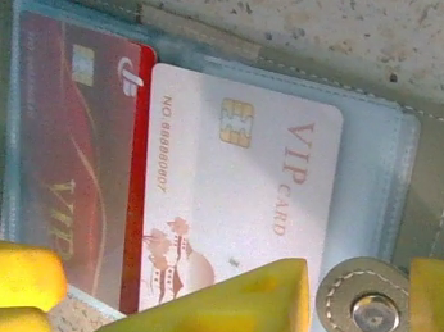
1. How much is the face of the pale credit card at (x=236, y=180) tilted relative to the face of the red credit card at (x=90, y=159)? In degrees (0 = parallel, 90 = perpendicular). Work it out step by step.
Normal (right, down, forward): (-0.57, 0.20, -0.80)
Other normal: (-0.65, 0.22, -0.73)
Result: 6 deg
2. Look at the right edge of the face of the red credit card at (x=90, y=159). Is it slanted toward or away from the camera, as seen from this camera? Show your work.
Normal (right, down, forward): (-0.65, 0.22, -0.73)
Result: Toward
